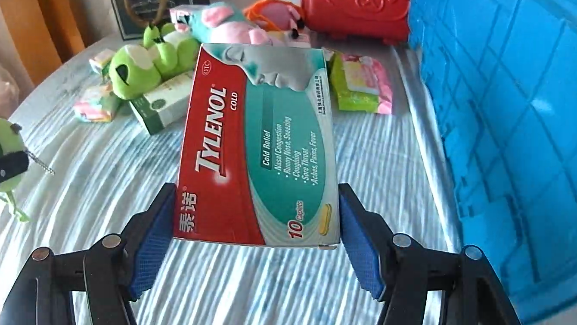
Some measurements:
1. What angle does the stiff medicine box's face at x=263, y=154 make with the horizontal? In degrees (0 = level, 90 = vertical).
22 degrees
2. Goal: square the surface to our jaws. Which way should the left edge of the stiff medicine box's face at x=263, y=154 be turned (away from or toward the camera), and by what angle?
turn it 1 degree away from the camera
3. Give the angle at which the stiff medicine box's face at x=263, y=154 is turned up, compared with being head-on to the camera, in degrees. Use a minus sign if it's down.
18
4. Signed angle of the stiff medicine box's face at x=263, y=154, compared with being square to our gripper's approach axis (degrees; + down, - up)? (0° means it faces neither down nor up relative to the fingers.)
-41
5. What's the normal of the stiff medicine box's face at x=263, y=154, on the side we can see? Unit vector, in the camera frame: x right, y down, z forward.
[0.13, -0.28, -0.95]
